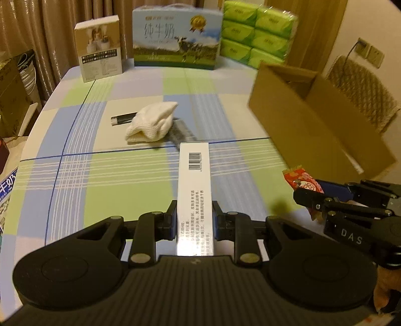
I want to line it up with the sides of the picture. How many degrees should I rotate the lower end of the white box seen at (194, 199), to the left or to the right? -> Turn it to the left by 1 degree
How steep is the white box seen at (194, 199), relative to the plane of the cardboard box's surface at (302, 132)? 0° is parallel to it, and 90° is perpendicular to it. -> 14 degrees
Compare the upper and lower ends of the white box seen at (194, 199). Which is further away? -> The upper end
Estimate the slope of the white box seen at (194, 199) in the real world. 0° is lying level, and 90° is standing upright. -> 3 degrees
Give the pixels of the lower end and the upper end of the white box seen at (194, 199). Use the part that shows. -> (195, 255) and (193, 142)
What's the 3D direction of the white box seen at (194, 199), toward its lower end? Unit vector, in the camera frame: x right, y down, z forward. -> (0.03, 0.84, -0.55)
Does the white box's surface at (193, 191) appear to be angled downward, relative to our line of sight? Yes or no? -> No
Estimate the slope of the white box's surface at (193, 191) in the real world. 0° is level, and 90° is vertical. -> 8 degrees
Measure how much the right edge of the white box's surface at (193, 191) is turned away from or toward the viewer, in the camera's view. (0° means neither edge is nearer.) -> Toward the viewer by 2 degrees
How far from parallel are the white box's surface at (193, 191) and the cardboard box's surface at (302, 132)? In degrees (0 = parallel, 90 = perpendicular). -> 85 degrees
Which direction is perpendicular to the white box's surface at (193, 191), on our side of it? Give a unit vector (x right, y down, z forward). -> (-0.01, -0.55, -0.83)
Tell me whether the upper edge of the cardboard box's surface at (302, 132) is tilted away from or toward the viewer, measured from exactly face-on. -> Toward the viewer
